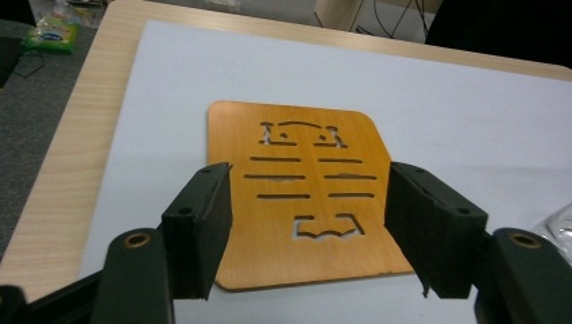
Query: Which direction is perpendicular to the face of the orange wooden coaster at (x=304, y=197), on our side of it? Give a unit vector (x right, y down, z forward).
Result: (0.23, -0.63, -0.74)
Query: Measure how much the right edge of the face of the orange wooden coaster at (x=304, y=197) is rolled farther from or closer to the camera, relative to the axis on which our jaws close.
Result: farther by 13°
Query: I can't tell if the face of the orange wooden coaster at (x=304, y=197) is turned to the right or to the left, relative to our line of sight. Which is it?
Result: right
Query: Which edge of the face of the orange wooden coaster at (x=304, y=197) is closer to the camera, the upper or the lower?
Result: lower
